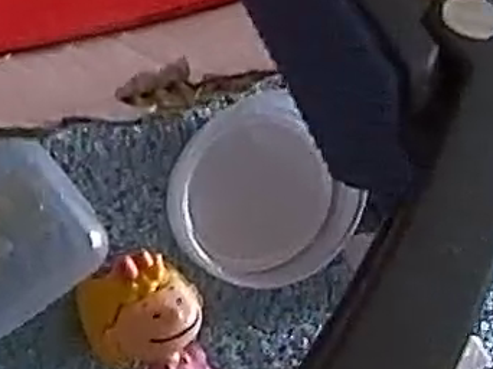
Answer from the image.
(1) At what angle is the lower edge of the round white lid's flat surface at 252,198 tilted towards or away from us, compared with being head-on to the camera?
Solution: 1° away.
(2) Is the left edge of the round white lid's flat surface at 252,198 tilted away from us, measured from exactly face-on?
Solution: No.
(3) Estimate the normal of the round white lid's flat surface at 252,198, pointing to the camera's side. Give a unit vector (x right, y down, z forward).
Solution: [0.45, -0.01, -0.89]
